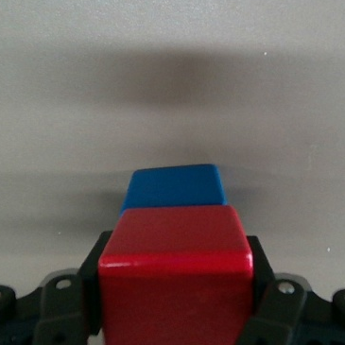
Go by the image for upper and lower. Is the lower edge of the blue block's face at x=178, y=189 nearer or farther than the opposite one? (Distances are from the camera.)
nearer

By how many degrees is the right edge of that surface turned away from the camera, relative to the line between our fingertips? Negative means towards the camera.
0

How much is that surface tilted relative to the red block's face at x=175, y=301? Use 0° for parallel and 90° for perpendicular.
87°

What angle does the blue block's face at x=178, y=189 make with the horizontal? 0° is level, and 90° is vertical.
89°

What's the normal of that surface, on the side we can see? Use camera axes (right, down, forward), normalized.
[-0.04, -0.91, -0.40]

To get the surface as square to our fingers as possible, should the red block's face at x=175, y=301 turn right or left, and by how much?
turn it left by 2°

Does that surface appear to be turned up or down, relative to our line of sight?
down

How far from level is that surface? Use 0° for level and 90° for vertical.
3°

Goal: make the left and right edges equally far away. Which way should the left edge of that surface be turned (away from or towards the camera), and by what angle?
turn it towards the camera by 2°

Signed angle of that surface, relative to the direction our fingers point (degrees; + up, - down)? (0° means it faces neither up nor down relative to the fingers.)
-6

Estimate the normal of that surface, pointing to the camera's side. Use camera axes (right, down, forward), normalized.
[-0.04, 0.36, -0.93]

